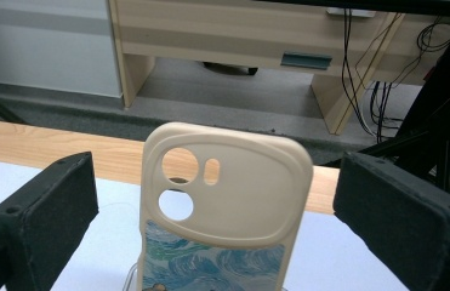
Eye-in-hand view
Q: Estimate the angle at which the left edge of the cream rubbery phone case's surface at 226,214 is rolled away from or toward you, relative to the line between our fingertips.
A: 9 deg away from me
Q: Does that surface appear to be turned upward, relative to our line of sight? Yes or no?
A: No
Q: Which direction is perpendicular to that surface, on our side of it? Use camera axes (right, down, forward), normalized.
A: x=-0.03, y=0.27, z=-0.96
